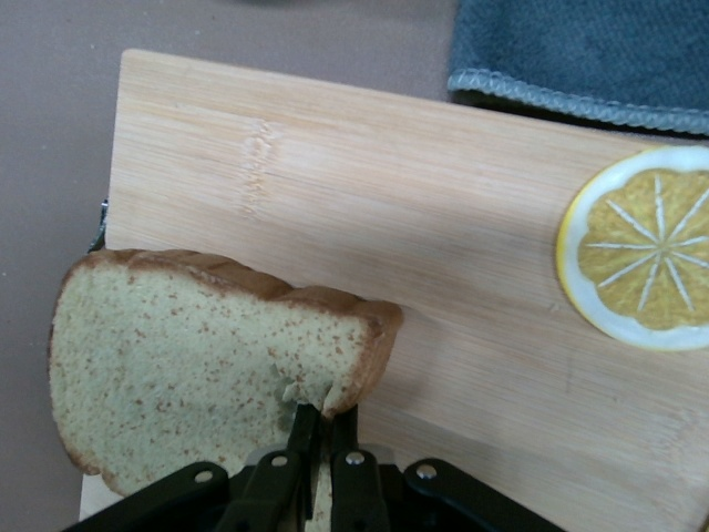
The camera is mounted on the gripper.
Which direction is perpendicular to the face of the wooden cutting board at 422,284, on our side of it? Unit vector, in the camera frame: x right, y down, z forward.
[-0.30, 0.13, -0.95]
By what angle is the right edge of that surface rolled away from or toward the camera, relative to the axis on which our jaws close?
toward the camera by 18 deg
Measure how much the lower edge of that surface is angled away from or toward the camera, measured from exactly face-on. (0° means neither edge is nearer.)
away from the camera by 10 deg
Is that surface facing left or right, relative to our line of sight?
left
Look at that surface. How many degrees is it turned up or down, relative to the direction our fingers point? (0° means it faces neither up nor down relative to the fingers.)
down by 1 deg
